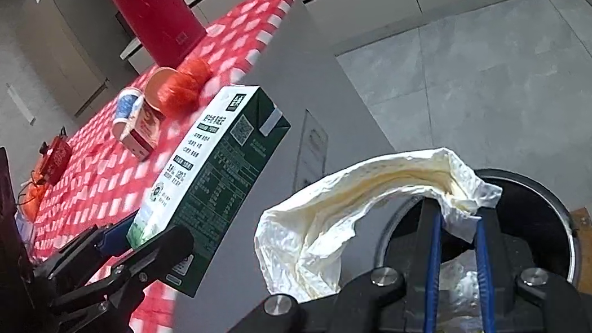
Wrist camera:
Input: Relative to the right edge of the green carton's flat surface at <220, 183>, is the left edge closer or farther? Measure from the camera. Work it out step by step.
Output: Normal (right, down, forward): x=0.62, y=0.14, z=-0.77
Result: Closer.
